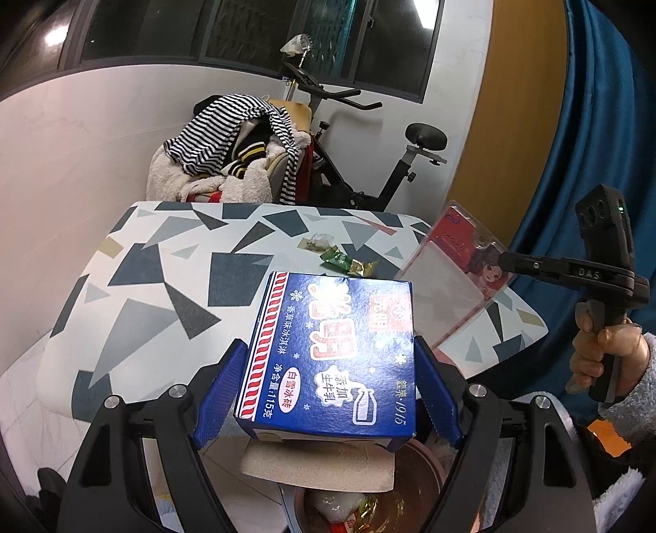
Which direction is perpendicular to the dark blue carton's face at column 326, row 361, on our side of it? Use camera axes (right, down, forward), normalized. [-0.05, -0.72, -0.70]
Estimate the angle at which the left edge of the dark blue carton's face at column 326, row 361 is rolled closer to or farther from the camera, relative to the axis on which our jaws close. Farther by 4°
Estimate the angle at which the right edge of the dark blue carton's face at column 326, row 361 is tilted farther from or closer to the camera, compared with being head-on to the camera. Closer by 3°
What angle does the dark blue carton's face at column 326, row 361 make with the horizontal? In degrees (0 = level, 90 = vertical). 18°
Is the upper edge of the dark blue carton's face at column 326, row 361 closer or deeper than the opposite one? Deeper
